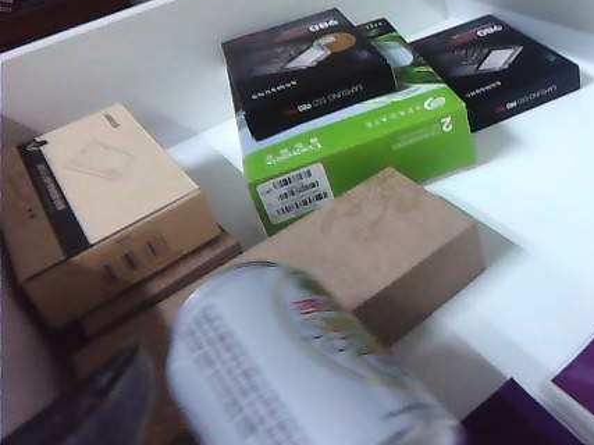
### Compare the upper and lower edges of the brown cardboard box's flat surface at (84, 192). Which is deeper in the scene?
the upper edge

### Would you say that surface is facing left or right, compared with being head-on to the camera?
left

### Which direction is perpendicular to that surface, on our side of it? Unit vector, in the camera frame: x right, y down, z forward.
(-0.28, -0.76, -0.59)

